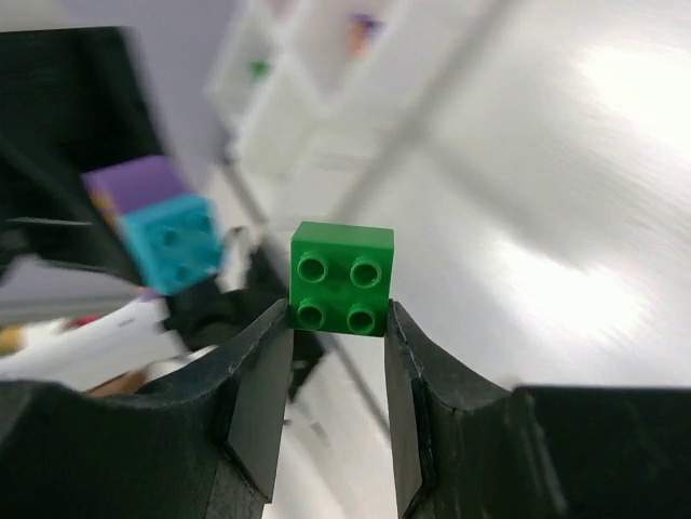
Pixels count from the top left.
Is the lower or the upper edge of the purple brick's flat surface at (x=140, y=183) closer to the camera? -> the lower edge
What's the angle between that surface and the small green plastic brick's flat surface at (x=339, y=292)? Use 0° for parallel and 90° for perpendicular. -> 57 deg
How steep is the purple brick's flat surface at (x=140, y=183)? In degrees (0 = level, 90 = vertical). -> 81 deg
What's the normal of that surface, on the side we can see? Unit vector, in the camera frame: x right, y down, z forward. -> (0.43, -0.49, -0.76)
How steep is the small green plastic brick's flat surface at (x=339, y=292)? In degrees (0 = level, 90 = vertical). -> 47 deg
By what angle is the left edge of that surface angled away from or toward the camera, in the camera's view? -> 5 deg away from the camera
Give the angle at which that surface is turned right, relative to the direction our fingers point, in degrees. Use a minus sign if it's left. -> -3
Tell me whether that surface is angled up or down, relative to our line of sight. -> down
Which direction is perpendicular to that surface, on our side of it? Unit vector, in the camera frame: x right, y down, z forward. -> (-0.08, 0.30, -0.95)
